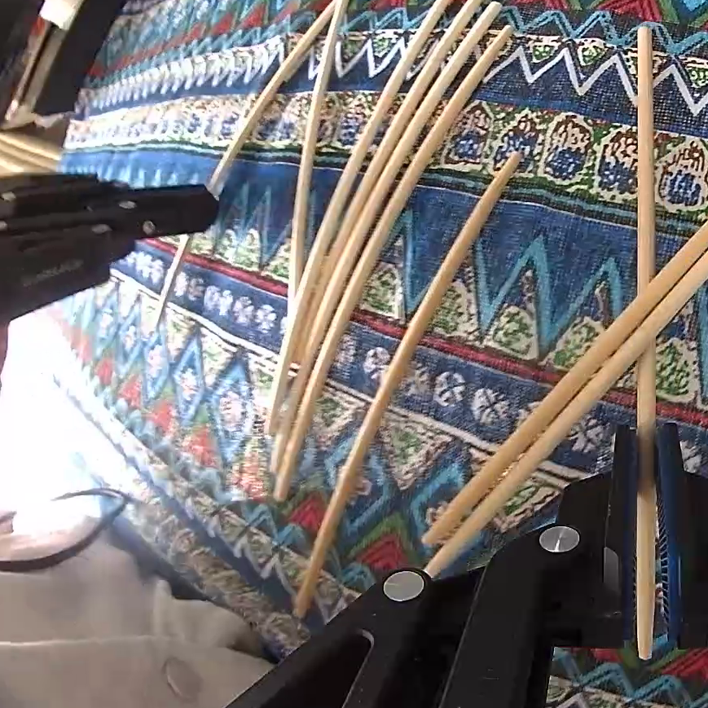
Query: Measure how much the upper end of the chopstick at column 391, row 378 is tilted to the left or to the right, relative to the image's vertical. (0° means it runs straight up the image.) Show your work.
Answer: Ends: upper column 518, row 152; lower column 299, row 616
Result: to the right by 25 degrees
